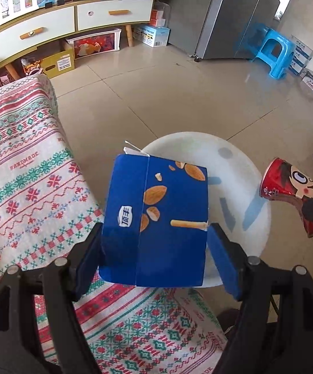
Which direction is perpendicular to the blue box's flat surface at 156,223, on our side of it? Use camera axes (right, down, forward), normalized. (0.23, -0.31, -0.92)
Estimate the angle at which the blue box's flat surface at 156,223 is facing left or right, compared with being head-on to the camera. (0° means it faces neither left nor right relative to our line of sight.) Right by 13°.
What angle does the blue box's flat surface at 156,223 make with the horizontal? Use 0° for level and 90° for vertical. 7°.
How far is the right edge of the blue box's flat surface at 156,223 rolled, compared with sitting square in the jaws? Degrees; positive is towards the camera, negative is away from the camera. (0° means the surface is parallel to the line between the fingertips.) -12
